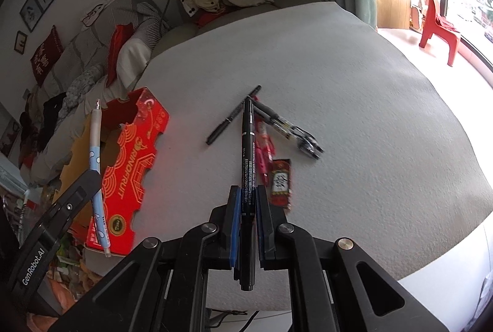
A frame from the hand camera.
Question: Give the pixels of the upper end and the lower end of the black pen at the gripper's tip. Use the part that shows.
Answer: (249, 96) and (246, 290)

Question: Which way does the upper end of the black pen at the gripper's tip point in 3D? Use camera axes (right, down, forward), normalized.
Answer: x=0.02, y=-0.92, z=0.38

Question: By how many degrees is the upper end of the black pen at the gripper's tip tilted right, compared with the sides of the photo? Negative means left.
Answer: 1

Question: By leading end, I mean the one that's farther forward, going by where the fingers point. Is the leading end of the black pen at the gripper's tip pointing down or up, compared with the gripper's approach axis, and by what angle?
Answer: Up by 46 degrees.

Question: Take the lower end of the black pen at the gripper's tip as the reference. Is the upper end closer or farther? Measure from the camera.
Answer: Farther.

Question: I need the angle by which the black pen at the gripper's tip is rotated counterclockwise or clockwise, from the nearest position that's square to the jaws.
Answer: Clockwise by 1 degree.

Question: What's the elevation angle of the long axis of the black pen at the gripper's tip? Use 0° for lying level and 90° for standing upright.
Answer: 4 degrees.

